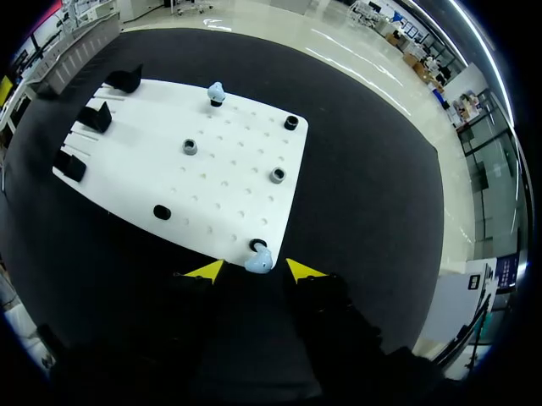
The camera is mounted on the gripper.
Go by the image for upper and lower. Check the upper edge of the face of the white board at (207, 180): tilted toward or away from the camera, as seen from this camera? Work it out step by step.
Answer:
Normal (right, down, forward): (0.25, -0.19, -0.95)
Result: away from the camera
